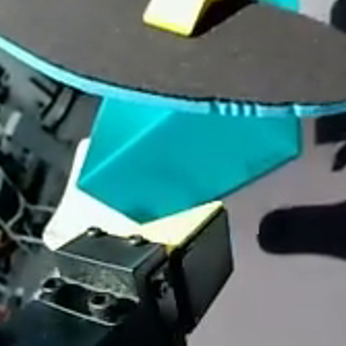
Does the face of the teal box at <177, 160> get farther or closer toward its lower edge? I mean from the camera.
farther
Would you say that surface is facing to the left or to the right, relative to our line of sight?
left
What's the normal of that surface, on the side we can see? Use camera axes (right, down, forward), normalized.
[-0.15, 0.80, -0.58]
